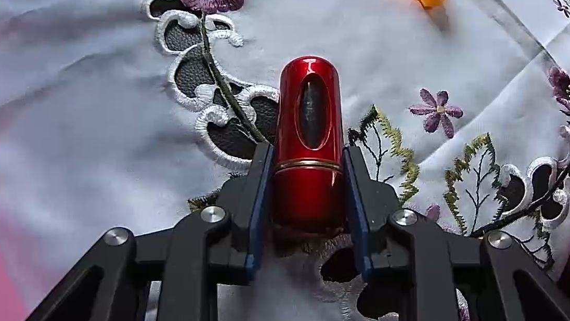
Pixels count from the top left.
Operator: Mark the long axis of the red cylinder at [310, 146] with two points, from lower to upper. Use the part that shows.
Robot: [310, 234] and [309, 56]
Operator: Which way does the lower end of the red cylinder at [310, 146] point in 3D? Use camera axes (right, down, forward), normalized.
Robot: (-0.04, 0.91, -0.41)
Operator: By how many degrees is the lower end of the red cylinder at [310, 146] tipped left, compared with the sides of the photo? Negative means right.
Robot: 0
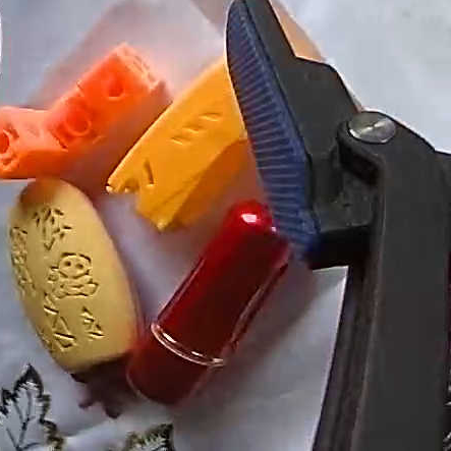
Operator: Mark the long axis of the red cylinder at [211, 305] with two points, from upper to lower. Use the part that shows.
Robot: [275, 210] and [141, 395]
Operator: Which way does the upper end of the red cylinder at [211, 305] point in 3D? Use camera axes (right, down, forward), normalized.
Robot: (0.50, -0.85, -0.19)
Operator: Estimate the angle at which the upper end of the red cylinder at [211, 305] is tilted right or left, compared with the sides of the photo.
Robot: right by 36 deg
